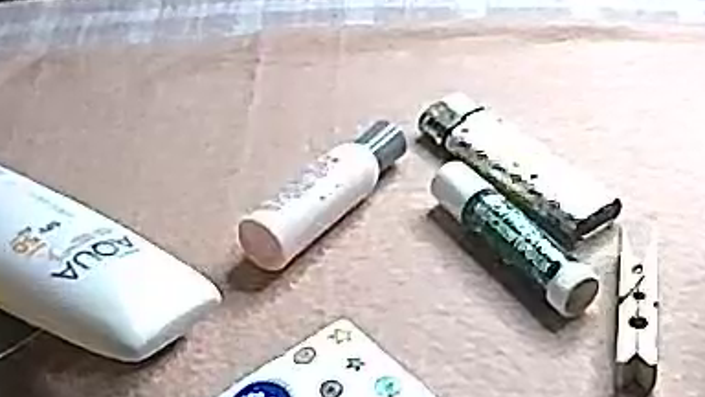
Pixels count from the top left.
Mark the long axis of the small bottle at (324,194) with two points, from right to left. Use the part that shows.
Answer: (404,128) and (244,261)
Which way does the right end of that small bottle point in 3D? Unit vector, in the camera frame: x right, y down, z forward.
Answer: [0.60, -0.51, 0.61]
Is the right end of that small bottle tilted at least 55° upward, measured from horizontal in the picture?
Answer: Nope.
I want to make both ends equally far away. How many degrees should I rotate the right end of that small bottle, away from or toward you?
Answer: Turn it toward me by 37°.
